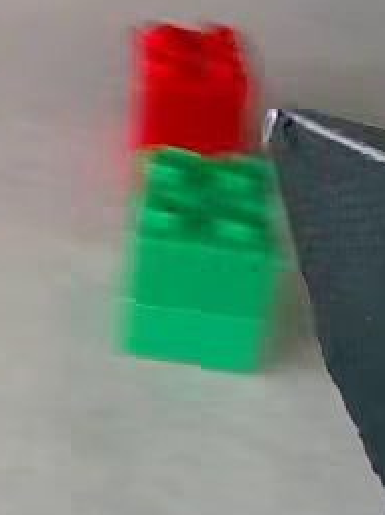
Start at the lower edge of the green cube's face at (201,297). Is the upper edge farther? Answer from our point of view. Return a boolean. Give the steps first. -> Normal (right, down, forward): [-0.01, 0.59, -0.81]
Result: false
